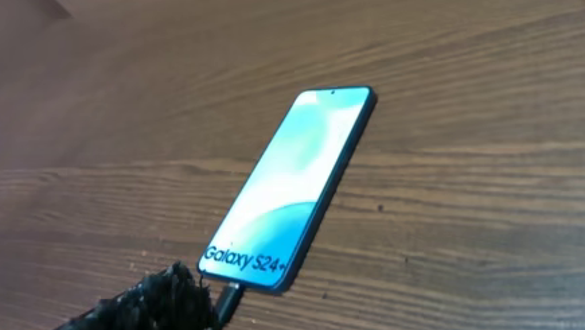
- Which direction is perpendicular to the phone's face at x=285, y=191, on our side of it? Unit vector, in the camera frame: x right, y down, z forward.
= (-0.56, -0.57, -0.60)
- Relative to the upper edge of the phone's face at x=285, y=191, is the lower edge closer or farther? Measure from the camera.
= Closer.
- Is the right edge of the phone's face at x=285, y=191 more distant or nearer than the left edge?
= Nearer.
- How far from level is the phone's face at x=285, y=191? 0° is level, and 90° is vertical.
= 1°.
